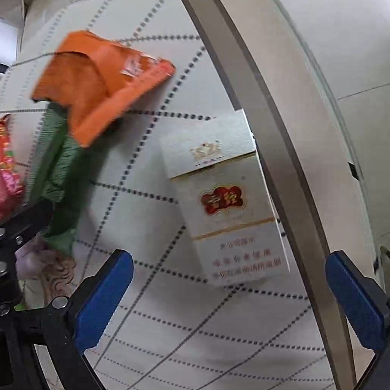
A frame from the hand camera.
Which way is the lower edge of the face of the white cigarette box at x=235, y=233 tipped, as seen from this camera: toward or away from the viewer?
away from the viewer
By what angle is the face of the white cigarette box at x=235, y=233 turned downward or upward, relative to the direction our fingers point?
upward by 5°
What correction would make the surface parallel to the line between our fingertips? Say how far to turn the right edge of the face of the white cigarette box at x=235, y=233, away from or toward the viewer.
turn it away from the viewer by 7°
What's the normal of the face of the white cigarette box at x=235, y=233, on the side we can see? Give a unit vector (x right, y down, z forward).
(-0.26, 0.22, -0.94)
